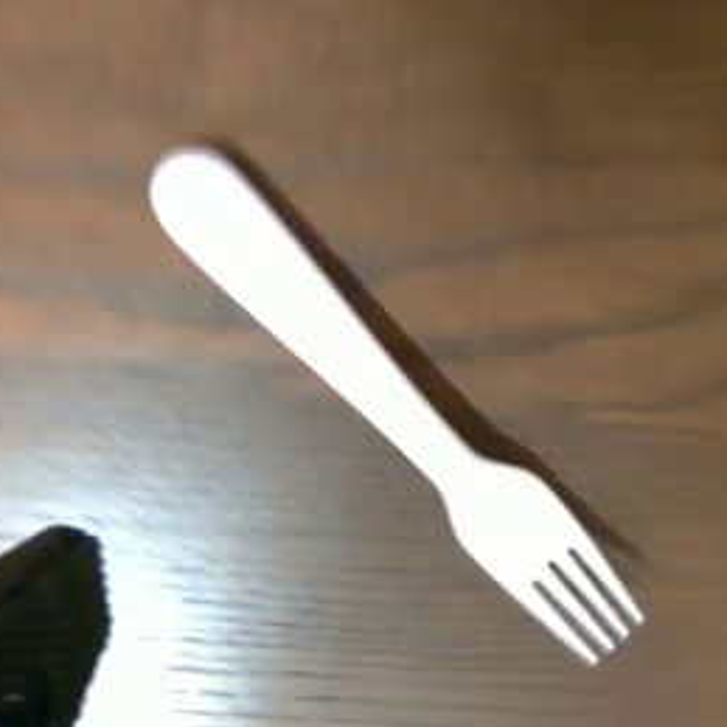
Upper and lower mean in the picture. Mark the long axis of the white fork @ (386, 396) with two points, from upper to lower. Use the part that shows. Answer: (163, 158) and (622, 643)
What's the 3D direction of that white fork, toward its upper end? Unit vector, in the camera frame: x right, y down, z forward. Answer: [-0.69, -0.72, -0.10]
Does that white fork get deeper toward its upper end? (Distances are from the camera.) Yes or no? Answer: No
